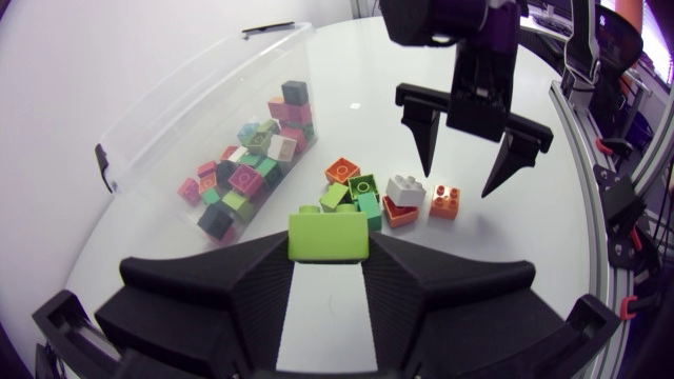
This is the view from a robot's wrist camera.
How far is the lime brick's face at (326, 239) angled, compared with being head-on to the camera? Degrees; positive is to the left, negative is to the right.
5
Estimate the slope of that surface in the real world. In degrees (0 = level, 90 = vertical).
19°
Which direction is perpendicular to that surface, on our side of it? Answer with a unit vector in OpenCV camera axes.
x=-0.04, y=-0.32, z=-0.95
